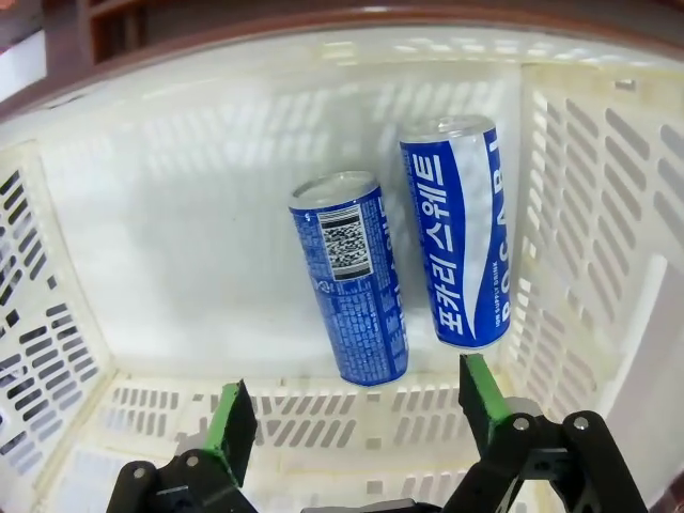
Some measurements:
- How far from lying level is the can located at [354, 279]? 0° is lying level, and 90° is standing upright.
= 4 deg
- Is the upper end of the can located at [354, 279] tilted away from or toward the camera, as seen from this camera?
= toward
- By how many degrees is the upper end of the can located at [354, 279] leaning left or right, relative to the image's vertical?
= left by 14 deg
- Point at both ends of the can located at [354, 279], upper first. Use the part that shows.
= [328, 175] and [379, 383]
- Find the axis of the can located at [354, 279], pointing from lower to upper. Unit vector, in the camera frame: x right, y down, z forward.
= x=-0.23, y=-0.90, z=-0.37
